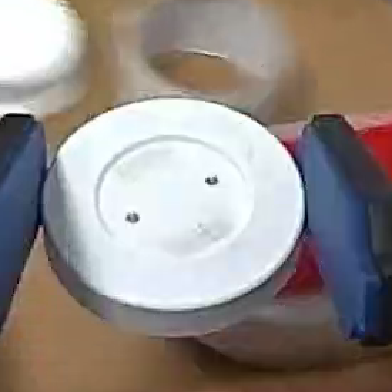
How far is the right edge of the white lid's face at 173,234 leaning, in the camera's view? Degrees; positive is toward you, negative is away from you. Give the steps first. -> Normal (right, down, forward): x=-0.02, y=-0.58, z=-0.81
Result: 3
